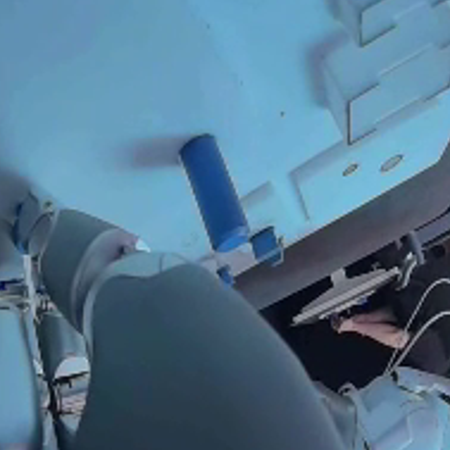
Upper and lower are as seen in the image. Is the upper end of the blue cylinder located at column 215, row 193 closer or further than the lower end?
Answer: Further
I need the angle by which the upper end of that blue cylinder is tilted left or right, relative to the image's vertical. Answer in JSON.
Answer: {"direction": "left", "degrees": 20}
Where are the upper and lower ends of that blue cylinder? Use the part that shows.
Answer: column 195, row 138 and column 234, row 248
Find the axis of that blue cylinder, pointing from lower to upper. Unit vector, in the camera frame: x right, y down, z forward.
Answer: [-0.35, -0.85, 0.39]
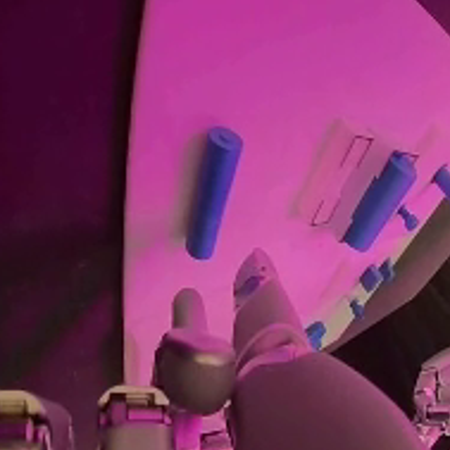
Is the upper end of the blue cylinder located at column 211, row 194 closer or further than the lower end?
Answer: Closer
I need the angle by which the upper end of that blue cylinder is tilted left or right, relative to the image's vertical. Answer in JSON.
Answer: {"direction": "right", "degrees": 14}
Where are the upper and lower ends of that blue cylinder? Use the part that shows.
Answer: column 228, row 129 and column 196, row 258
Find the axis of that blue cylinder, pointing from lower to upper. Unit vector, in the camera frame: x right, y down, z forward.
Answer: [0.26, -0.75, -0.60]
